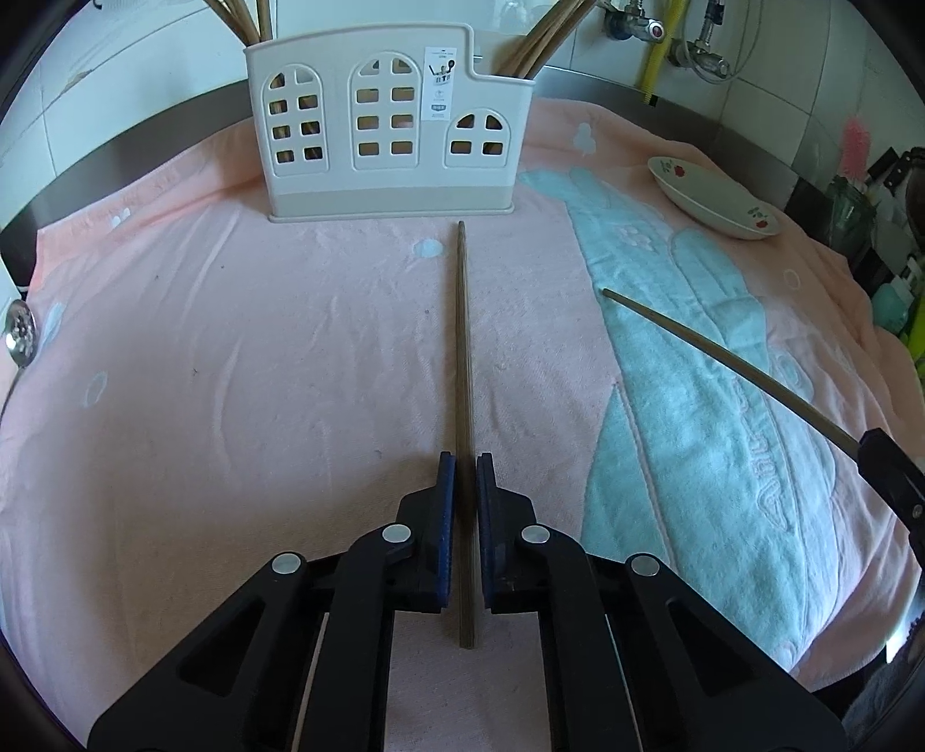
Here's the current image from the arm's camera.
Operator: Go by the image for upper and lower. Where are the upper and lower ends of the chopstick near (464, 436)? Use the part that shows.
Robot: (461, 221) and (469, 648)
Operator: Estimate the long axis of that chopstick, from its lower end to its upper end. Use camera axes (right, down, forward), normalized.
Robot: [-0.01, -0.81, 0.59]
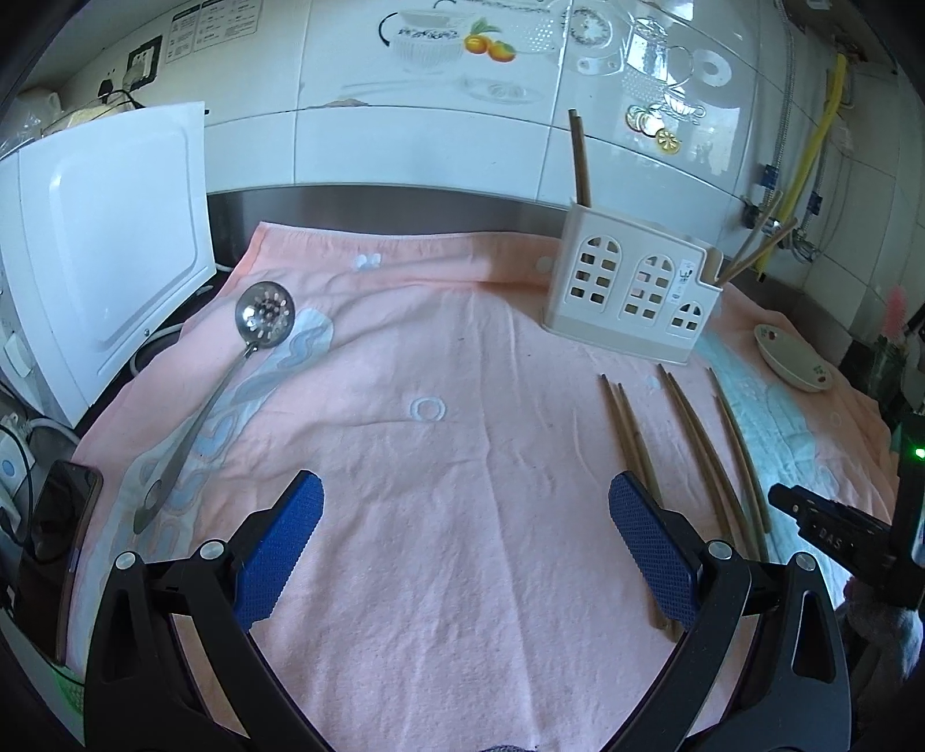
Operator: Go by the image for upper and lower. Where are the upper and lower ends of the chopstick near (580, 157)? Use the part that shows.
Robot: (573, 109) and (584, 207)
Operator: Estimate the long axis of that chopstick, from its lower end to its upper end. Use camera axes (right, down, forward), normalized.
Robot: [-0.24, -0.64, -0.73]
